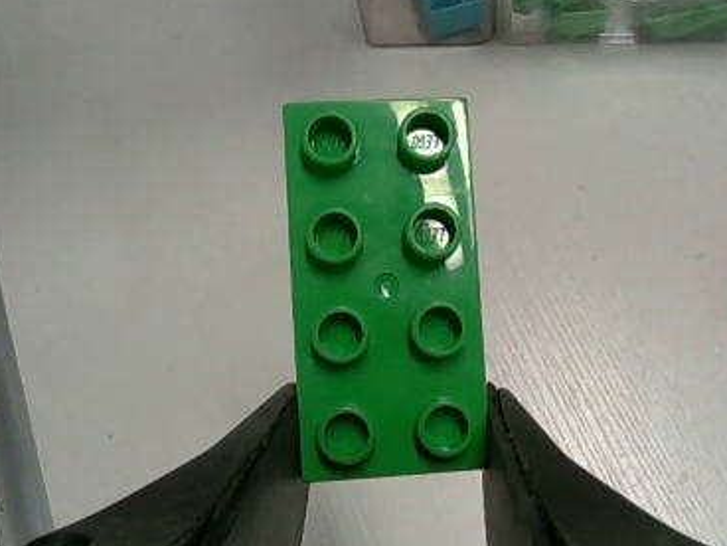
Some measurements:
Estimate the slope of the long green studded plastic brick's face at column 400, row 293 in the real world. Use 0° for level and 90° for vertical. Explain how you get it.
Normal (right, down, forward): [-0.02, -0.15, -0.99]
Up: [-0.14, -0.42, -0.90]
Result: 18 degrees
